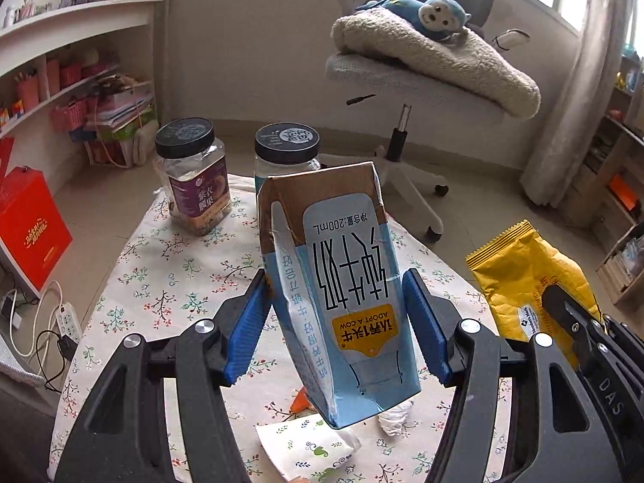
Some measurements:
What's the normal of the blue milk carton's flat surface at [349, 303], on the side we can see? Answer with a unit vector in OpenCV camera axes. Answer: (0.16, -0.04, -0.99)
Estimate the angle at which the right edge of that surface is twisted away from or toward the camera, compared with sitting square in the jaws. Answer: Away by 12 degrees
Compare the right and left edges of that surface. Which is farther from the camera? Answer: Right
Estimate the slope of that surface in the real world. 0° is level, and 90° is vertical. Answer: 40 degrees
